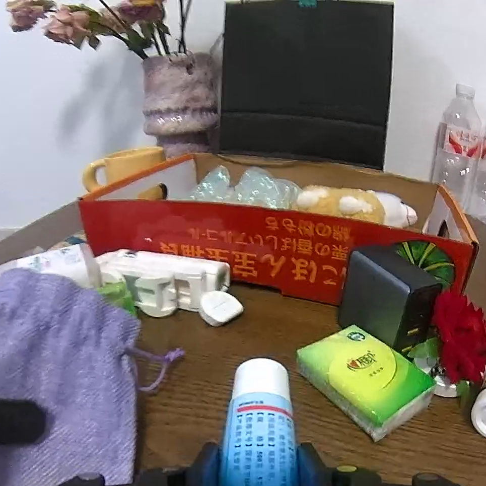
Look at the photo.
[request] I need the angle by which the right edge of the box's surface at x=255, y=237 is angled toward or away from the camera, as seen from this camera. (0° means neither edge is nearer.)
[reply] Toward by 20°.
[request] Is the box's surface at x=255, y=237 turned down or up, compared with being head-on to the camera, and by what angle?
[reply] Down by 24°.
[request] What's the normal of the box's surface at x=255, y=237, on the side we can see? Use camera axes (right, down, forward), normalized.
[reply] [-0.35, 0.39, -0.85]
